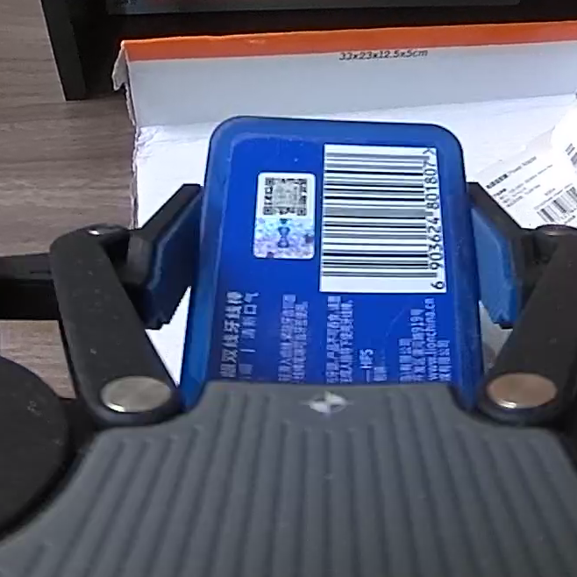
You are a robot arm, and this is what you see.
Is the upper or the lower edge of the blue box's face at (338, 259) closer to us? Lower.
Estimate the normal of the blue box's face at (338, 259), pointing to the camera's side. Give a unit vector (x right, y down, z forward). (-0.02, -0.39, -0.92)
